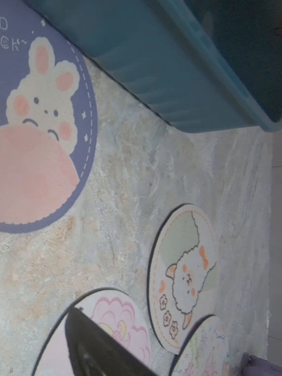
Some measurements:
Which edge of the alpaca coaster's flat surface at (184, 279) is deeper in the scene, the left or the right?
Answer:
right
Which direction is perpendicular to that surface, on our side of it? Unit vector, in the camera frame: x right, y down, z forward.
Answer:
[0.89, 0.02, -0.45]
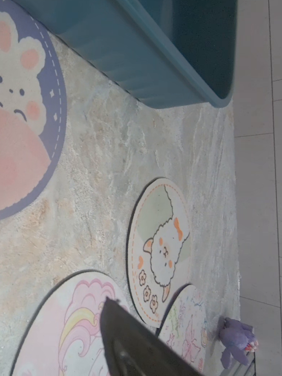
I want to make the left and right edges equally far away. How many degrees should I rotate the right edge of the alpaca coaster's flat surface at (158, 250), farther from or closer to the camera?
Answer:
turn it closer to the camera by 67 degrees
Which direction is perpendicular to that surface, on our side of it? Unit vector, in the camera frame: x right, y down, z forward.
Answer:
[0.90, 0.04, -0.44]
